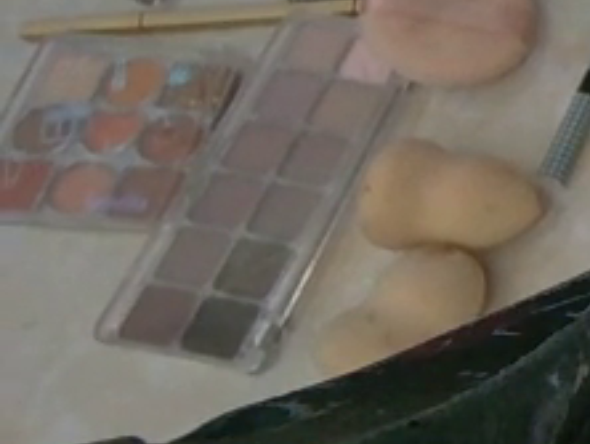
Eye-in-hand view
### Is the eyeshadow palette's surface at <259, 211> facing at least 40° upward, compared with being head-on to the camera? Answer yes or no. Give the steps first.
Normal (right, down, forward): (-0.43, -0.35, -0.83)
Result: no

